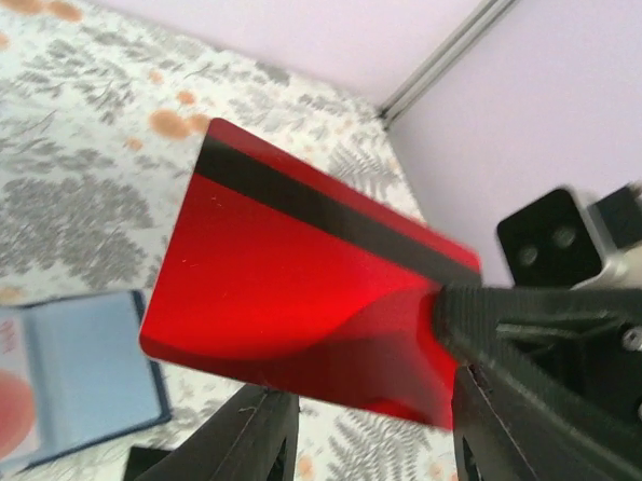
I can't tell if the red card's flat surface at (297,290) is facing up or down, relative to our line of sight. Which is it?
Up
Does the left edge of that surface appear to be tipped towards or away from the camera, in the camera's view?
Towards
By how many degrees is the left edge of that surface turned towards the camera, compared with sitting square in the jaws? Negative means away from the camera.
40
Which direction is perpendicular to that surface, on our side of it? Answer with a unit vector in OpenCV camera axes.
x=0.54, y=-0.35, z=-0.76
